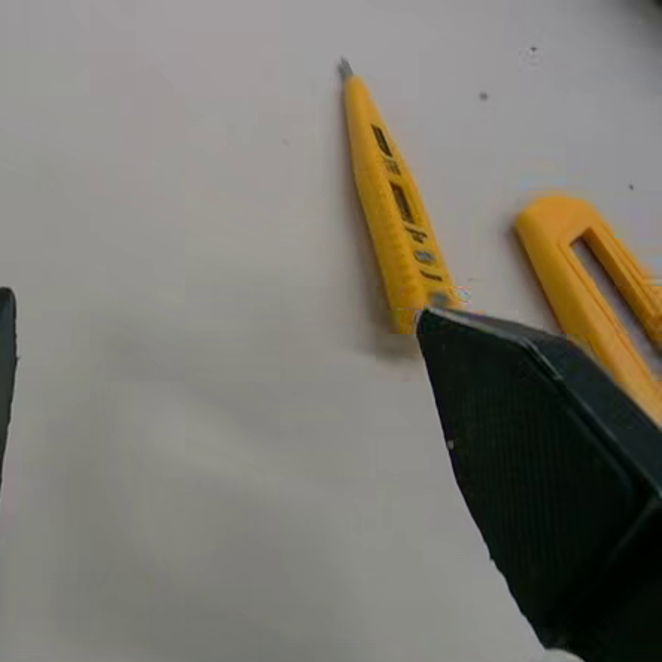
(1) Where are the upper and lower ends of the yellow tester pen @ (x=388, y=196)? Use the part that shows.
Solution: (x=341, y=60) and (x=433, y=326)
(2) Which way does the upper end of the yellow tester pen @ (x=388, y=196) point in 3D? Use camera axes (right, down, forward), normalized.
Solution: x=-0.16, y=-0.78, z=0.60
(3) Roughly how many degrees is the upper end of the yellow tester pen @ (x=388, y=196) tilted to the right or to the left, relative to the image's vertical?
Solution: 19 deg to the left
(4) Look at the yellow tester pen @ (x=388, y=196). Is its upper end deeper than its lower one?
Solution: Yes
